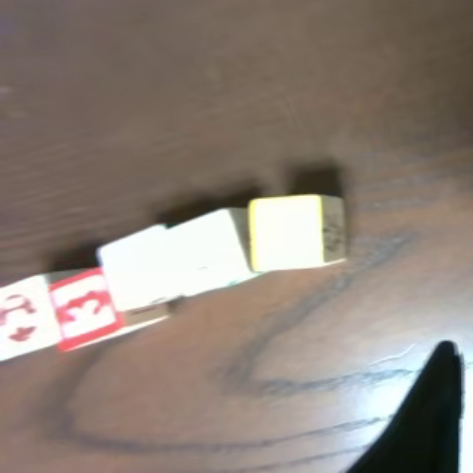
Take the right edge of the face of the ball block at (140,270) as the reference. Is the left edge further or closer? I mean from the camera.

Further.

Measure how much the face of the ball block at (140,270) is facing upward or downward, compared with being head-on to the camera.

Down by 3 degrees.

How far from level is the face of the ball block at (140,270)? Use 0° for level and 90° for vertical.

2 degrees.

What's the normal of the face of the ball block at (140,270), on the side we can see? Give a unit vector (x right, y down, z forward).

[-0.48, -0.01, -0.88]

